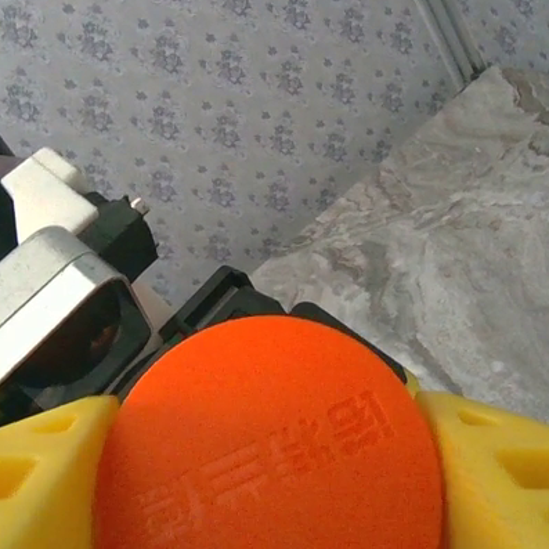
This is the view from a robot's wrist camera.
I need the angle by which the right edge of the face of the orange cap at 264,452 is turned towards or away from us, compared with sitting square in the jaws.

Towards by 4 degrees.

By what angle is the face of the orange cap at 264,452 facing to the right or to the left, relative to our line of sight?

Left by 4 degrees.

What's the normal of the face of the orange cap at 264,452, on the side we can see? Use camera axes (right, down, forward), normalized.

[-0.05, -0.36, -0.93]

